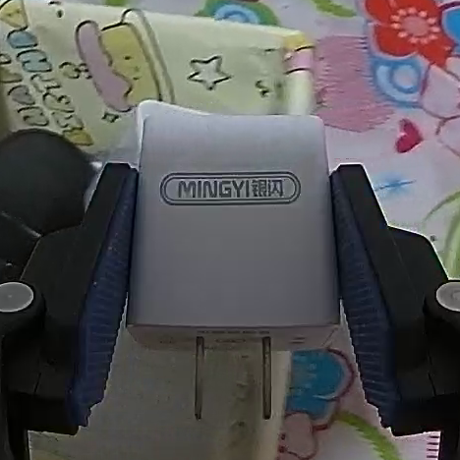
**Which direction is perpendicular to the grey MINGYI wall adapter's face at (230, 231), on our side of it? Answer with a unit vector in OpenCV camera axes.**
[0.00, -0.32, -0.95]

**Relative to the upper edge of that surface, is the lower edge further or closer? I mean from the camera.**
closer

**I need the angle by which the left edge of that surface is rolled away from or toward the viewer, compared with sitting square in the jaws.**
0°

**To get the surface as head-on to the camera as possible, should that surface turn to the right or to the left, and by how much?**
0°

